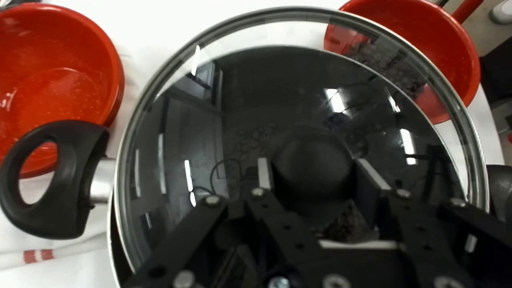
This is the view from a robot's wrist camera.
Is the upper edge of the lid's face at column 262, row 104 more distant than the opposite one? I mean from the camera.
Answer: Yes
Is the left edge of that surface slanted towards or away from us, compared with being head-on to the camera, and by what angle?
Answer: Towards us by 1°
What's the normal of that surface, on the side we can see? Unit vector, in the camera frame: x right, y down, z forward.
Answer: [-0.01, -0.21, -0.98]
